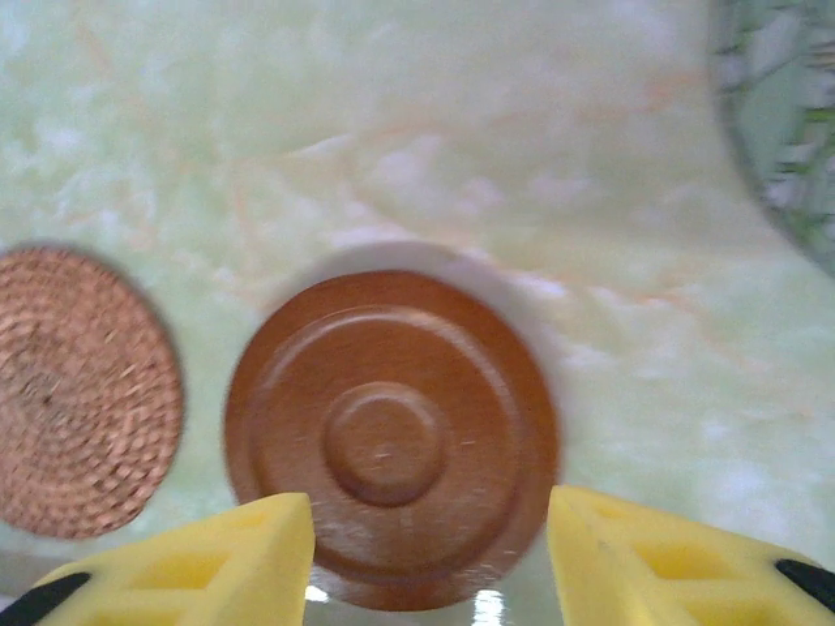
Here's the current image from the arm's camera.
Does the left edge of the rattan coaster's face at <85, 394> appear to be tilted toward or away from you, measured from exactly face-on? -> away
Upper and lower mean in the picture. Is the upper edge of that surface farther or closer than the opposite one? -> closer
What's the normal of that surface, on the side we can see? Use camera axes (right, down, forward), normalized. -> (-0.16, 0.09, -0.98)
